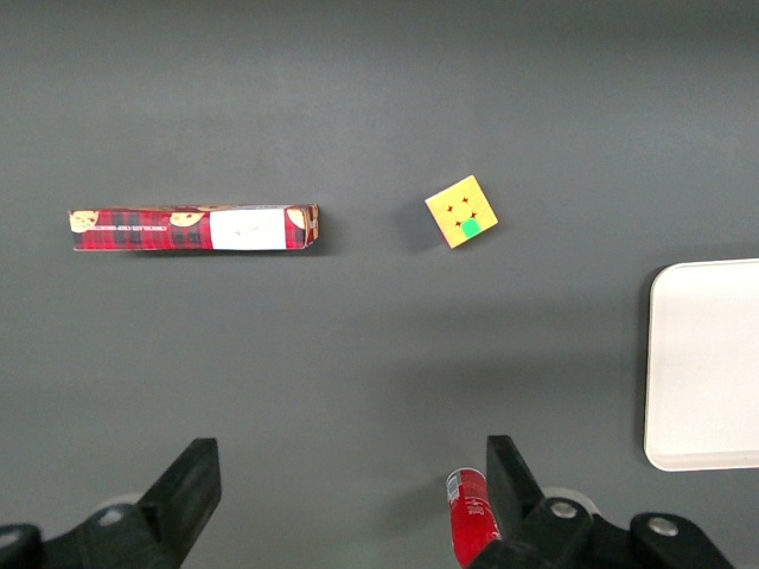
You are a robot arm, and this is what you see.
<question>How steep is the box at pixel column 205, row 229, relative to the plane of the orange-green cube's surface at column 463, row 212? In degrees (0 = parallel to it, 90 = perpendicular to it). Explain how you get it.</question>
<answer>Ends: right column 319, row 228; left column 70, row 230
Axis, left to right (right, down, forward): x=0.99, y=-0.02, z=0.11
Other normal: x=0.01, y=0.15, z=-0.99
Result: 6°</answer>
